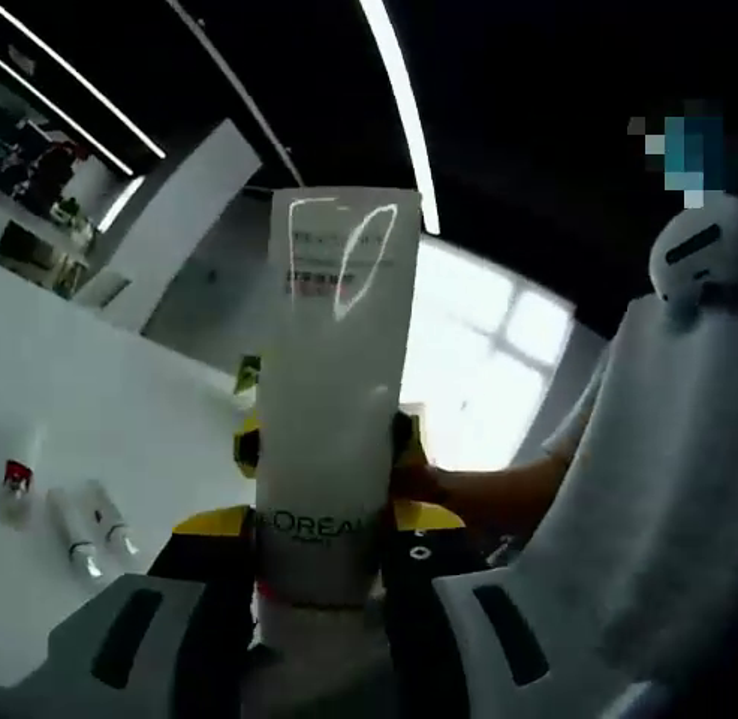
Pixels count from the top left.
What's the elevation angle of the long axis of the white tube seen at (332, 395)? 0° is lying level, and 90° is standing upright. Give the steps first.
Ends: upper (349, 184); lower (309, 604)
Axis, lower to upper (right, down, forward): x=0.09, y=-1.00, z=0.03
Up: x=0.53, y=-0.84, z=0.12
Result: 62 degrees
